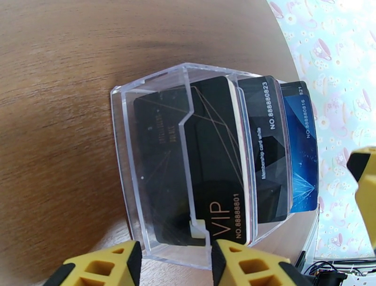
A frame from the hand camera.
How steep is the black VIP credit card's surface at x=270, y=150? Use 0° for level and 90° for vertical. 43°
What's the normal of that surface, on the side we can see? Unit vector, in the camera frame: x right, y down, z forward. (0.00, 0.02, -1.00)
